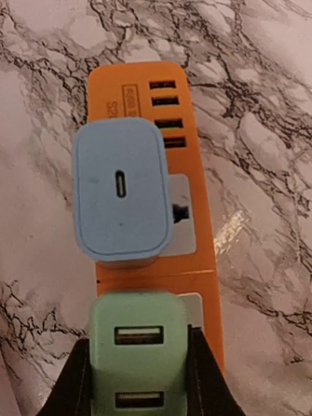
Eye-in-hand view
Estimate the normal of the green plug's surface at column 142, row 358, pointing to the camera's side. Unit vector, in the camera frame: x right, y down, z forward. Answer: [0.08, -0.26, -0.96]
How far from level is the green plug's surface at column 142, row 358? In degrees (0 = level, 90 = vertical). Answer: 2°
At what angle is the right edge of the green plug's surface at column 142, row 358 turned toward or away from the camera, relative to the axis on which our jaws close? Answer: 0°
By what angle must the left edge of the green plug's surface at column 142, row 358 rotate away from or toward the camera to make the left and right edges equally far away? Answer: turn it away from the camera by 2°
